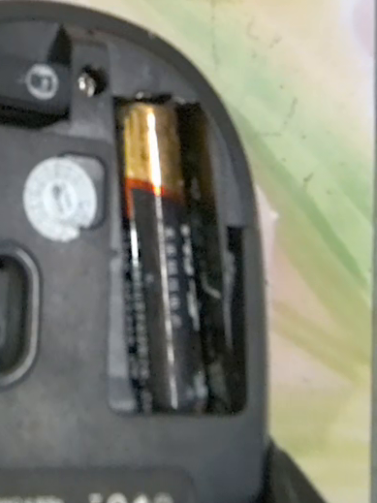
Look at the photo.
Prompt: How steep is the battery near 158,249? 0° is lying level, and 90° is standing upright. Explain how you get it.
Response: Ends: upper 147,99; lower 170,412
Axis, lower to upper (right, down, forward): (-0.07, -0.99, 0.15)
Up: (0.48, -0.09, -0.87)
Result: 4 degrees

